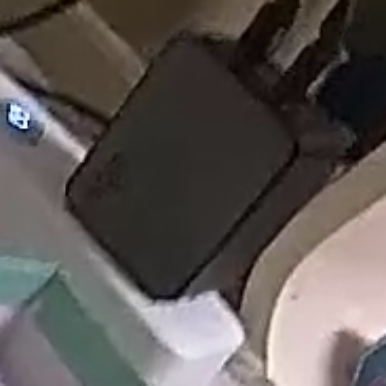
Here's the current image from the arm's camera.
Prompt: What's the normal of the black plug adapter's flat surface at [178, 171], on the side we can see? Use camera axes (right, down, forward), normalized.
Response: [-0.43, 0.09, -0.90]

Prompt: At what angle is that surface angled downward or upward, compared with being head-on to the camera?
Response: Down by 5°.

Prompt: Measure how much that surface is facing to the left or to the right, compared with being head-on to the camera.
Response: Left by 26°.

